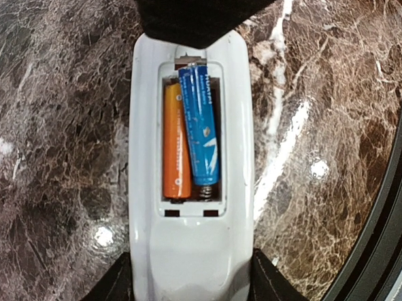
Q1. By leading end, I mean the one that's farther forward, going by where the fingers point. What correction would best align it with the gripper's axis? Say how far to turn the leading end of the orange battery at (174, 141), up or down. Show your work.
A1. Ends: upper (172, 83); lower (178, 199)
Axis, lower to upper (right, down, forward): x=-0.06, y=-0.99, z=0.08
Fingers: x=-0.05, y=-0.45, z=0.89
Result: Turn it 59 degrees down

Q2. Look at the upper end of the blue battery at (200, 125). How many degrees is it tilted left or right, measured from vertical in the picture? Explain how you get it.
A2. Ends: upper (192, 65); lower (207, 185)
Result: 7 degrees left

